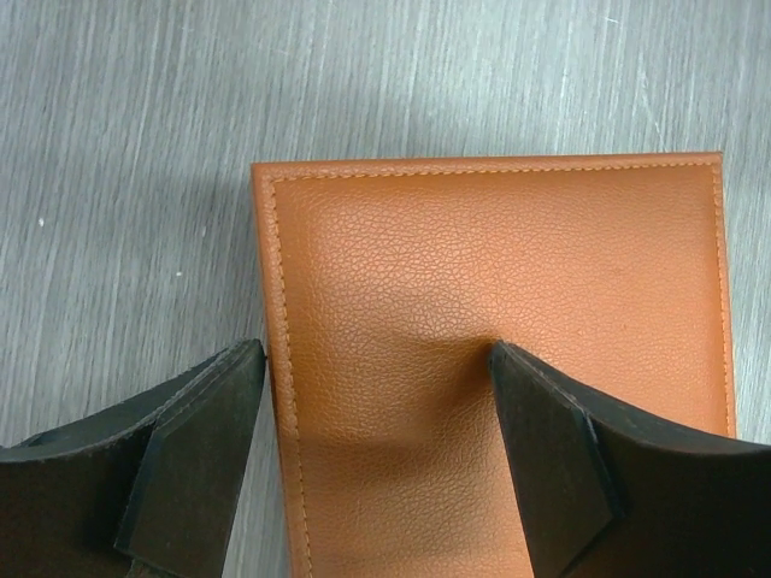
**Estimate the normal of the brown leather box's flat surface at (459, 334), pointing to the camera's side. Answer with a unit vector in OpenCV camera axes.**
[0.23, 0.02, -0.97]

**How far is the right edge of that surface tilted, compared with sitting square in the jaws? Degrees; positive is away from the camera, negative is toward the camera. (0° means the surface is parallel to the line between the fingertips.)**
13

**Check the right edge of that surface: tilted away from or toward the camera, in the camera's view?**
Away

